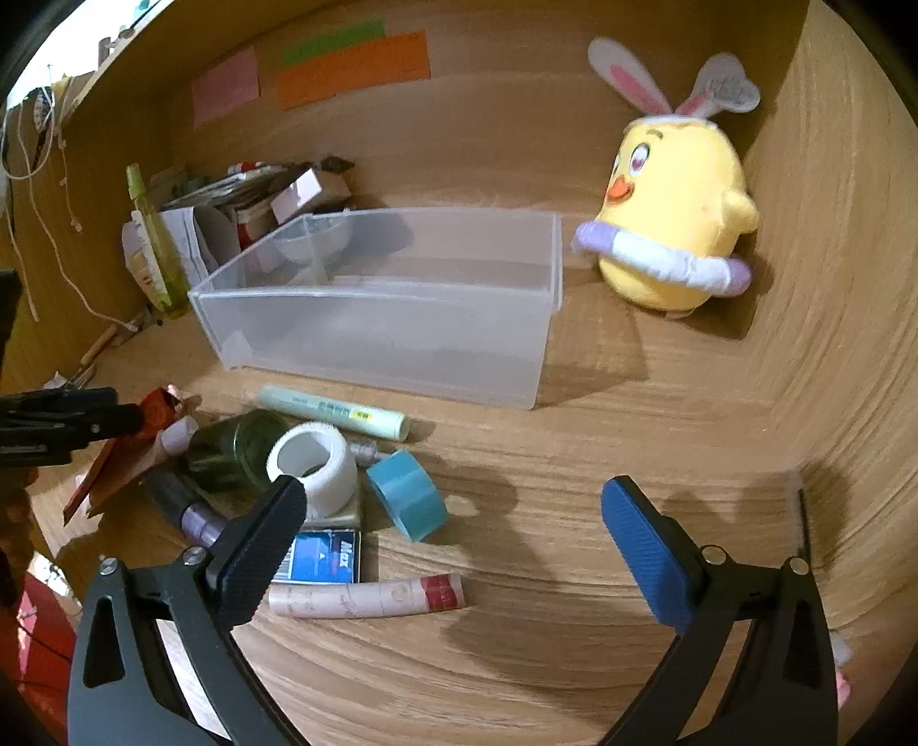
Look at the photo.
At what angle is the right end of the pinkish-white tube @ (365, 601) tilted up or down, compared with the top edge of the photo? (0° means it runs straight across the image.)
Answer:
Up by 3°.
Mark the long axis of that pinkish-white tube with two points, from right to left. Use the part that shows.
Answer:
(463, 590) and (267, 601)
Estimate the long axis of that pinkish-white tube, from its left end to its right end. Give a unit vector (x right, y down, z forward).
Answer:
x=0.98, y=-0.15, z=0.09
